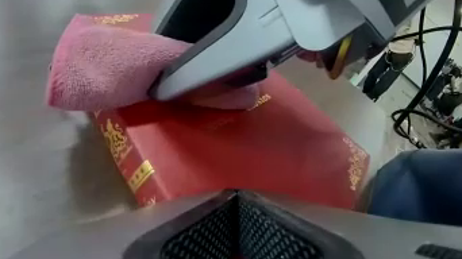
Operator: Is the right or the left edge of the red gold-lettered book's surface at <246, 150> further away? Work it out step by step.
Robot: Normal (right, down, forward): [0.34, -0.60, -0.73]
Result: The right edge.
